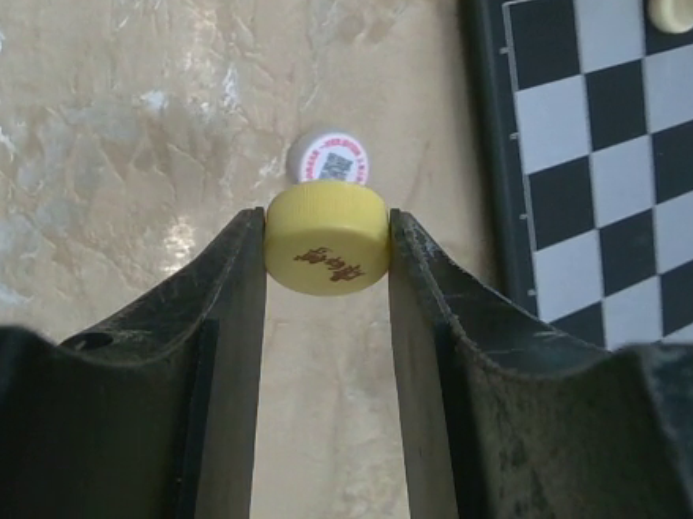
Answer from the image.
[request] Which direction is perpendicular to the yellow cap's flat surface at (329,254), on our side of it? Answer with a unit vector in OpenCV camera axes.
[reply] [0.00, 0.84, -0.55]
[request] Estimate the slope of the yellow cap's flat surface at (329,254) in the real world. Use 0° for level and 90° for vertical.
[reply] 43 degrees.
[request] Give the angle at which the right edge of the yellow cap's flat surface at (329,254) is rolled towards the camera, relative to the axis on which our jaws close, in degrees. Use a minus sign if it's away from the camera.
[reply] 1
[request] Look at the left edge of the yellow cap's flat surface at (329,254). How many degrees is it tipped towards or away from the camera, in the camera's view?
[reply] Away by 2 degrees.
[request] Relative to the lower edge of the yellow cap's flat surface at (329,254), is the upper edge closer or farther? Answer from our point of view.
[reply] Closer.
